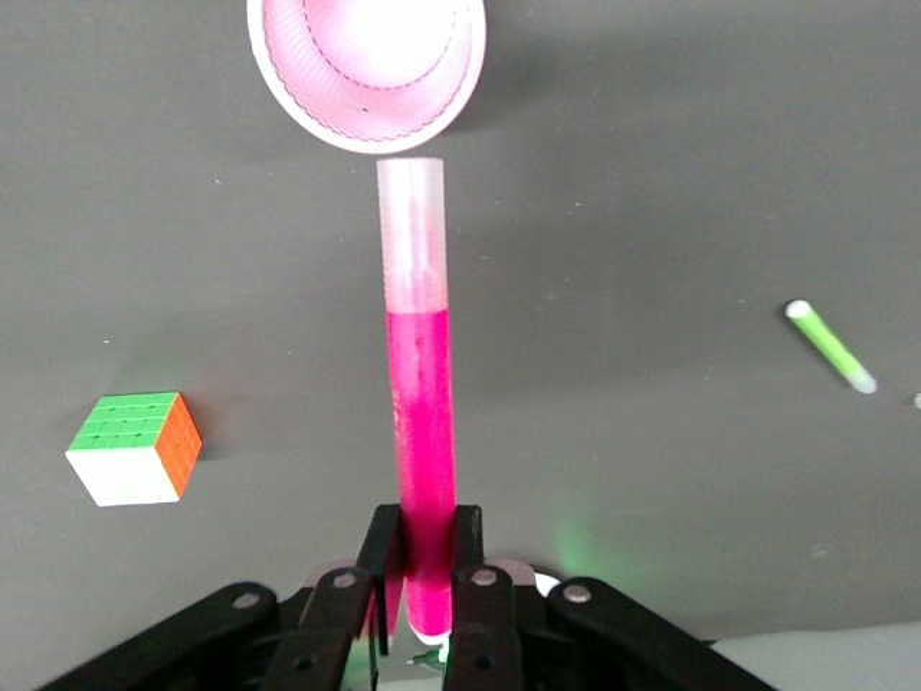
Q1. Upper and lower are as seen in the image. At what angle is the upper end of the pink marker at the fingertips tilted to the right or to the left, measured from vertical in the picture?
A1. left by 3 degrees

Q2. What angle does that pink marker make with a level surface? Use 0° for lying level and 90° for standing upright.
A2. 25 degrees

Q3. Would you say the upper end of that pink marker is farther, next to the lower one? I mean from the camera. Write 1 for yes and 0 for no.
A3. 0

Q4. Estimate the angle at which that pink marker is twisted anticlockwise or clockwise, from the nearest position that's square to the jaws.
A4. anticlockwise by 1 degree

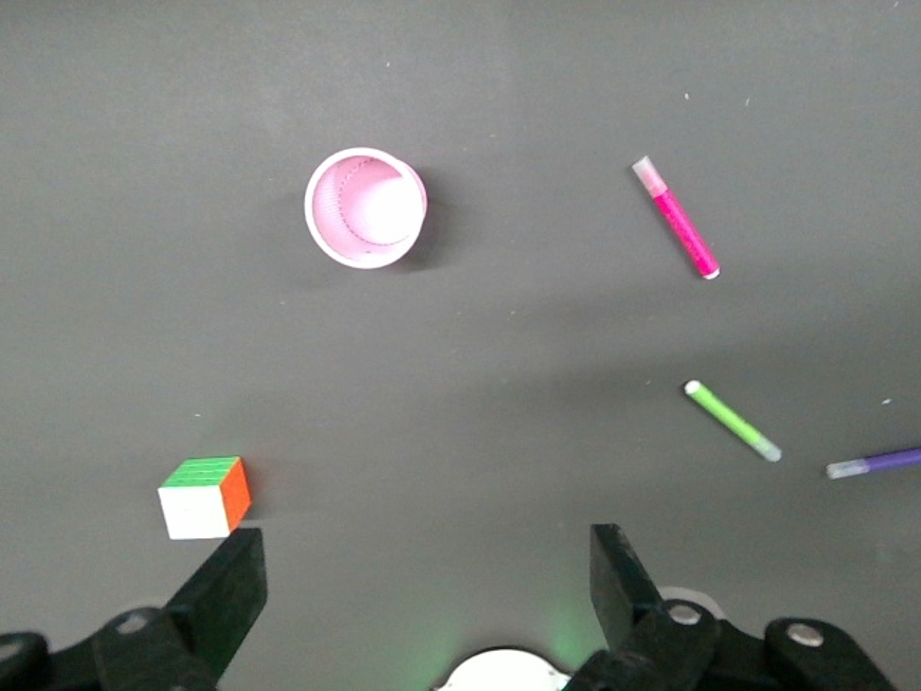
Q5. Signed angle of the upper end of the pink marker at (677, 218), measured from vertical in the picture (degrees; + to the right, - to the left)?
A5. -33

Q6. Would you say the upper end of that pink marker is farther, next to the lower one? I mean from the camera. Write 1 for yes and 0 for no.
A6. 0

